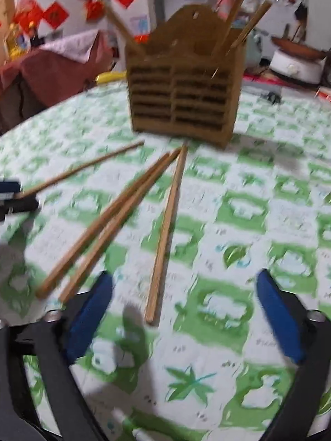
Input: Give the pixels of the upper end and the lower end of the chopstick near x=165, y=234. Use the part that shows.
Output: x=184, y=145 and x=148, y=323
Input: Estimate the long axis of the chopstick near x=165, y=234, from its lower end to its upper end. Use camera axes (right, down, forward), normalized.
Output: (0.16, -0.74, 0.65)
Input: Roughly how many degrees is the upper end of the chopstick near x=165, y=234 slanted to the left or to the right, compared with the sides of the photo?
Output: 12° to the right
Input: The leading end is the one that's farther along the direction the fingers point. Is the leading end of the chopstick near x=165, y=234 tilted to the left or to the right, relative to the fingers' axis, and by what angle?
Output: 7° to the right
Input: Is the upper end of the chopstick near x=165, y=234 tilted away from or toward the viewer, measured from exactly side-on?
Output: away from the viewer
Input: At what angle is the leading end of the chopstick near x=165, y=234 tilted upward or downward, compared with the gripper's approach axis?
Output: 32° upward
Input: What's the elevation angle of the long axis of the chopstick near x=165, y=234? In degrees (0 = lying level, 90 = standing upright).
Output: 1°
